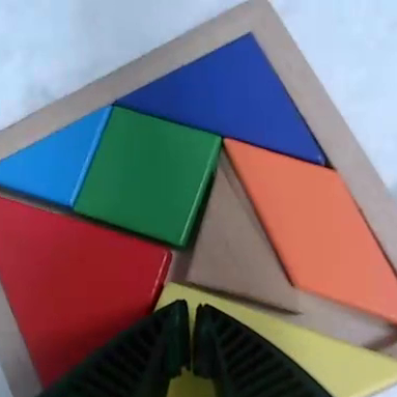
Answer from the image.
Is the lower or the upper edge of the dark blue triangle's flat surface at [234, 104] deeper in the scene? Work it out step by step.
Normal (right, down, forward): [-0.13, -0.31, -0.94]
Result: the upper edge
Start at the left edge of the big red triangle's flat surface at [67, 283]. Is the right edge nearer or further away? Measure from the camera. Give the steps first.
Normal (right, down, forward): [-0.14, -0.26, -0.96]
Result: nearer
